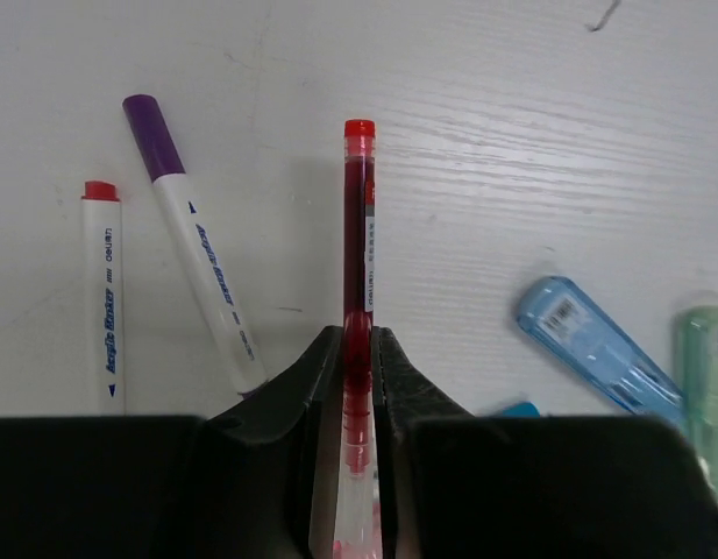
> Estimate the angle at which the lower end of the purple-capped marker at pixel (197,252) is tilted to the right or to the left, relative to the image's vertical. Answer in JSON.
{"direction": "right", "degrees": 22}
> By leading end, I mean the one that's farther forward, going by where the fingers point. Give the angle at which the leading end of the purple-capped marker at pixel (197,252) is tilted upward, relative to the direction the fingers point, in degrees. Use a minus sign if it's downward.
47
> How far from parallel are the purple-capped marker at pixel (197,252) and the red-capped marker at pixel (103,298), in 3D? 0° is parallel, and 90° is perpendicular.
23°
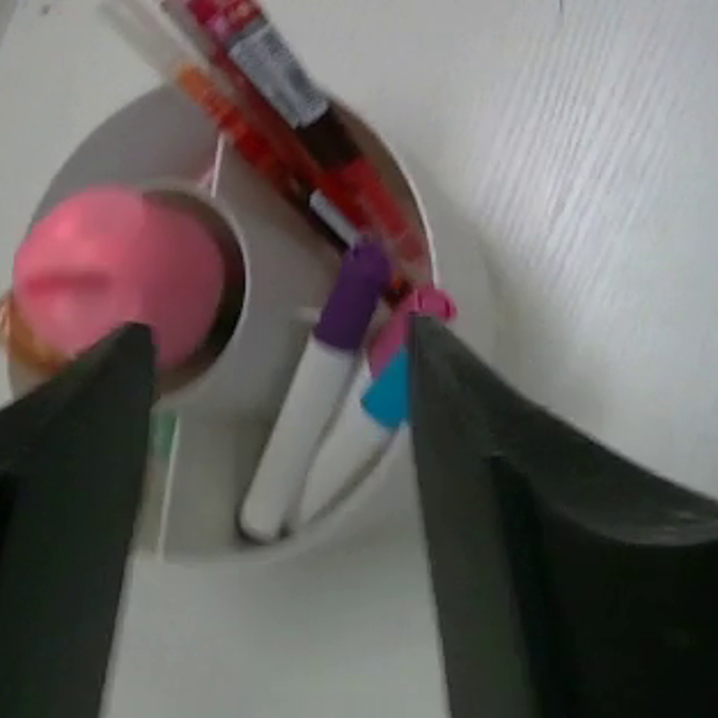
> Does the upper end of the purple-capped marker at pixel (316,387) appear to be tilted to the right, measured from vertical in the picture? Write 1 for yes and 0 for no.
1
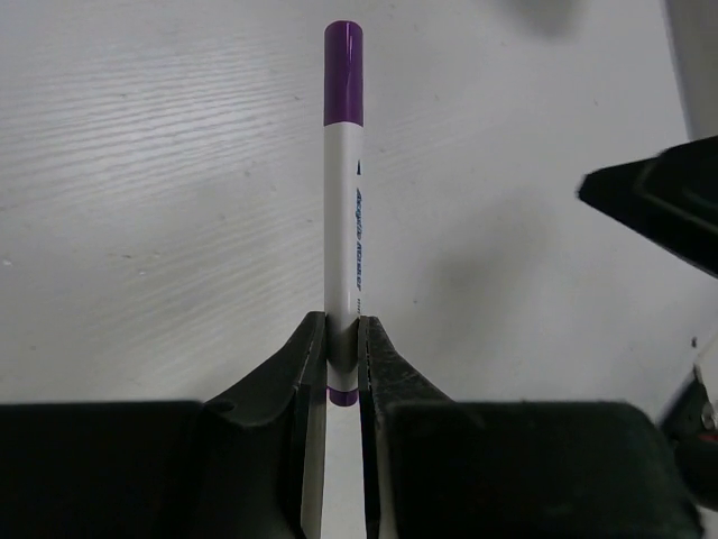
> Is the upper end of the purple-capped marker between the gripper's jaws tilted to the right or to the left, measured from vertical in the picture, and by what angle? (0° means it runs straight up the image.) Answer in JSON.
{"direction": "none", "degrees": 0}
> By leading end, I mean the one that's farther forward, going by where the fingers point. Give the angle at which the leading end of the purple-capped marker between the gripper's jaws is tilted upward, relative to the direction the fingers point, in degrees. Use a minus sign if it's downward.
45
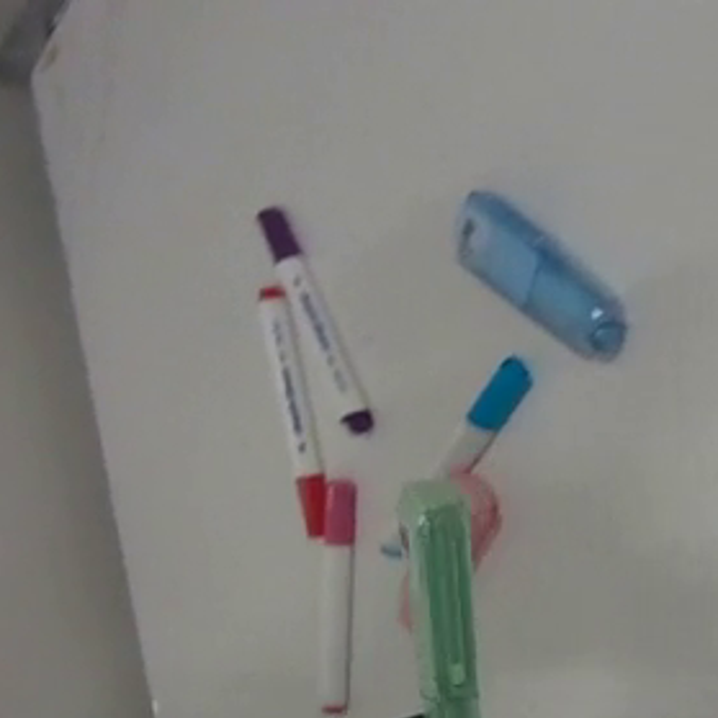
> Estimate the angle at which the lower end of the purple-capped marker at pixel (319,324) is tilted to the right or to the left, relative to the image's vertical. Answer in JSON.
{"direction": "right", "degrees": 25}
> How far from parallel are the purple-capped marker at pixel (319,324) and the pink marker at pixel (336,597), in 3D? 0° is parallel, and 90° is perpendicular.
54°
